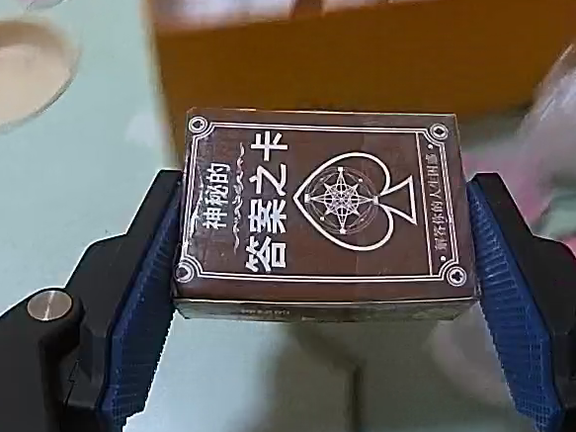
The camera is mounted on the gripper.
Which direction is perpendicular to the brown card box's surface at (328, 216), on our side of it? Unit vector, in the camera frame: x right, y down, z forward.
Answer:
x=0.05, y=-0.37, z=-0.93
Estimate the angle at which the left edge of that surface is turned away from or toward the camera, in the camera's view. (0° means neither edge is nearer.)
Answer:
toward by 6°
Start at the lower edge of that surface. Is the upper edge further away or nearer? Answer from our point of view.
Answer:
further away
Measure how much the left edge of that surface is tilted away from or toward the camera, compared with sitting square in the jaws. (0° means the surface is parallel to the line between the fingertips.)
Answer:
toward by 5°
